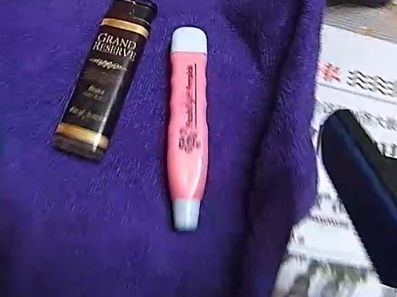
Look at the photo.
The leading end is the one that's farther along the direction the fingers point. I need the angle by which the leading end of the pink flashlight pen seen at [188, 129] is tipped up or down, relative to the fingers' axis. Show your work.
Ends: upper [189, 27]; lower [186, 230]
Axis, lower to upper (right, down, forward): [0.00, -0.96, 0.28]
Fingers: [-0.08, -0.58, 0.81]
Result: up by 39°
